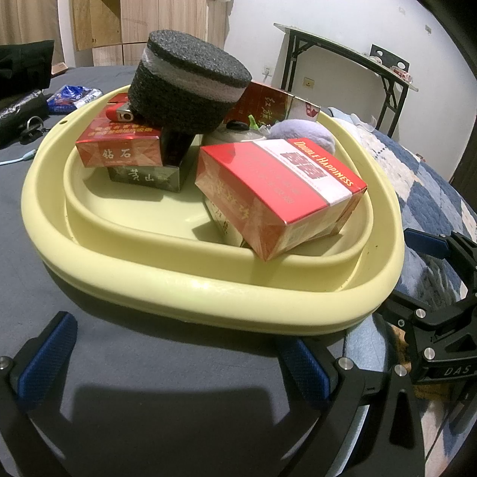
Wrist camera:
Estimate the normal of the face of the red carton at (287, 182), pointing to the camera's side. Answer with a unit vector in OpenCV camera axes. (0.29, -0.62, -0.73)
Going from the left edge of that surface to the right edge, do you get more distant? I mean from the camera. yep
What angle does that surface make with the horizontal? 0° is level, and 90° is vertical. 3°
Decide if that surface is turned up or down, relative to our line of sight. up
